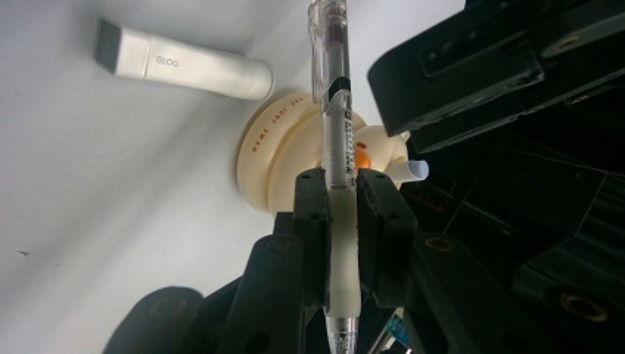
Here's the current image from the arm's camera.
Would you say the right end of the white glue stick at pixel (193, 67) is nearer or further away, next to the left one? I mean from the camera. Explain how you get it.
Ends: right (274, 85); left (95, 46)
Axis, left to right (right, down, forward): [0.55, -0.09, 0.83]
Result: further away
